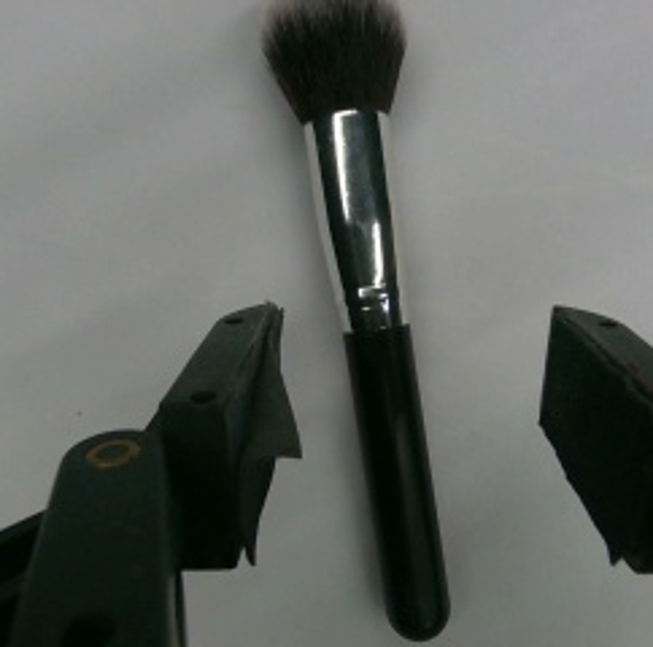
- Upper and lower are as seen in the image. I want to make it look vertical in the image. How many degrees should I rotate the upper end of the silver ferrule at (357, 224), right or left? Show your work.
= Ends: upper (342, 111); lower (371, 330)
Result: Turn it 8 degrees right
